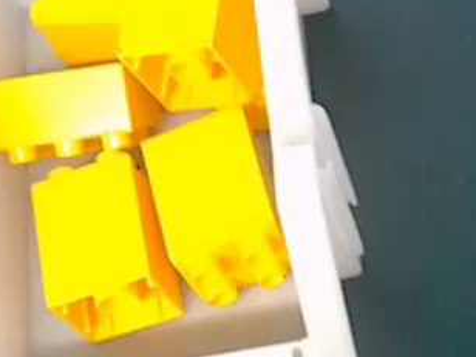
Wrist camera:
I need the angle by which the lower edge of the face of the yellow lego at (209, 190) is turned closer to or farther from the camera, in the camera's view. 25 degrees closer to the camera.
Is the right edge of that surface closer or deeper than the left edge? Closer.
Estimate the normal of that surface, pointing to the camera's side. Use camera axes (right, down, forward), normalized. (-0.23, -0.43, -0.88)
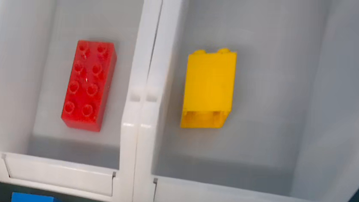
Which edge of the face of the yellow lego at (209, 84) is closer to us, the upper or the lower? The lower edge.
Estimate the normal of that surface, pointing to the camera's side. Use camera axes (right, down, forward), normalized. (0.05, -0.42, -0.90)
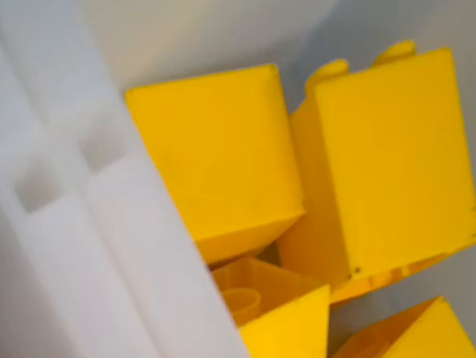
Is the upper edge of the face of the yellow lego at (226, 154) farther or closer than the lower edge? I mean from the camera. Farther.
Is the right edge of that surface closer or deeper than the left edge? Deeper.
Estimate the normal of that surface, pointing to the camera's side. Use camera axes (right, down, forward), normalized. (0.40, -0.44, -0.80)
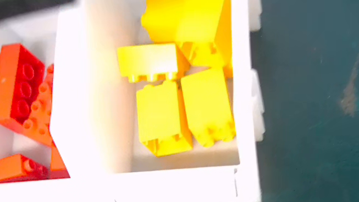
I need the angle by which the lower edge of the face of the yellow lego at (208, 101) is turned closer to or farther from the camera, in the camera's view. 24 degrees closer to the camera.
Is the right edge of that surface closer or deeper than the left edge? Closer.
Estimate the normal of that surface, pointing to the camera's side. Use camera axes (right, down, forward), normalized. (-0.26, -0.40, -0.88)
